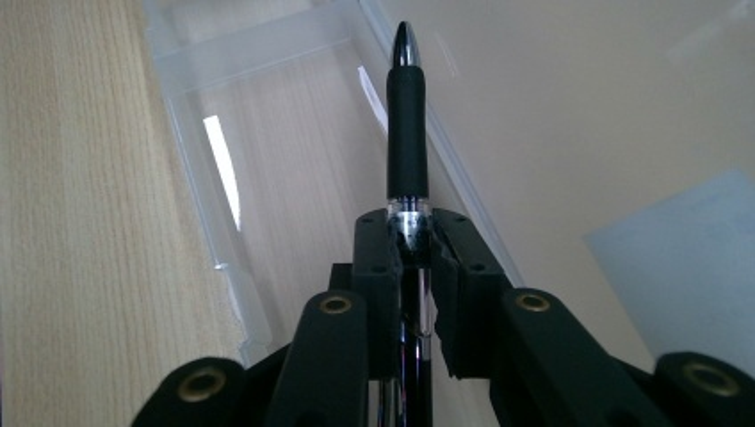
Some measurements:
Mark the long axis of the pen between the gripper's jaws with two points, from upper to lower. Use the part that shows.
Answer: (405, 22) and (419, 426)
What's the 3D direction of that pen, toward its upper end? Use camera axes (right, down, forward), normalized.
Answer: (-0.02, -0.99, 0.16)
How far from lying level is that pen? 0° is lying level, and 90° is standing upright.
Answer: 8°
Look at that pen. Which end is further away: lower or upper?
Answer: The upper end
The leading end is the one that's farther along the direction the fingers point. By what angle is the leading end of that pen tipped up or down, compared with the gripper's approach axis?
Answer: Up by 63°
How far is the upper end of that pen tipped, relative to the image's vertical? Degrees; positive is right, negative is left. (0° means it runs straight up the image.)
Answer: -2
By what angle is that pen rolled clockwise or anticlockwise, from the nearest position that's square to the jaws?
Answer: Anticlockwise by 2°
